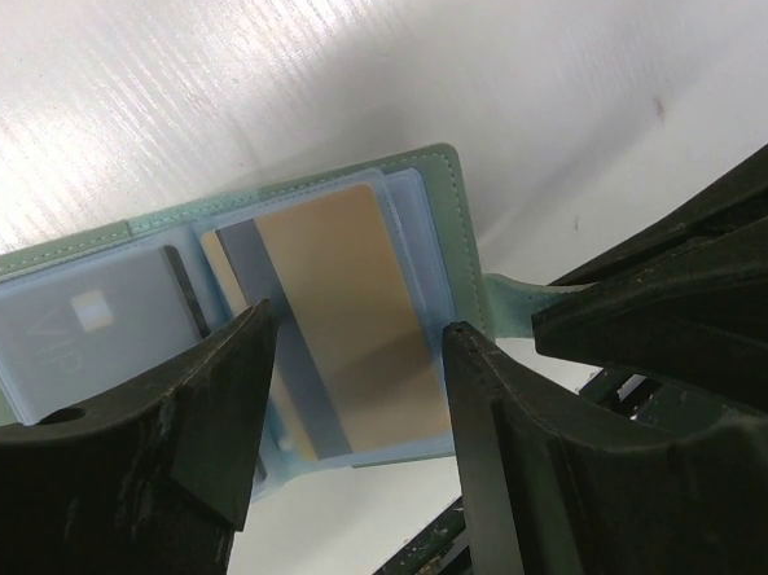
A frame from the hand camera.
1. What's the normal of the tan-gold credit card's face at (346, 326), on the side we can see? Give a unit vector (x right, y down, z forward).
x=-0.05, y=0.33, z=-0.94
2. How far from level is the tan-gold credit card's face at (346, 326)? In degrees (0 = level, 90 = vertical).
25°
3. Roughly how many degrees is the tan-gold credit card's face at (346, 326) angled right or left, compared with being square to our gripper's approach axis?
left by 4°
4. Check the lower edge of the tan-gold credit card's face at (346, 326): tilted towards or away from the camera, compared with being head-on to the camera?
away from the camera
